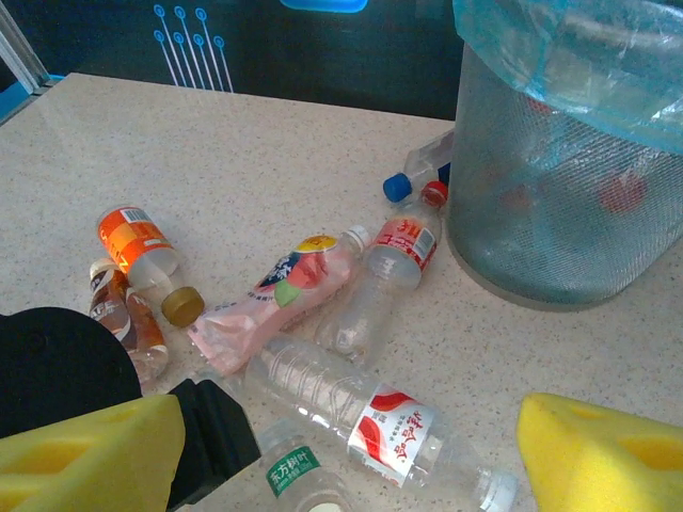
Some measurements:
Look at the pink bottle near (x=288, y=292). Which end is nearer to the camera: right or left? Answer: left
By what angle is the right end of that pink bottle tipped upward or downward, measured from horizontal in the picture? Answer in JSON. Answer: {"direction": "up", "degrees": 39}
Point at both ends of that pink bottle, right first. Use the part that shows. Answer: (x=366, y=230) and (x=206, y=357)
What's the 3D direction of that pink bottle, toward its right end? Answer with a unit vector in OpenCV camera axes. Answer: (0.71, -0.57, 0.41)
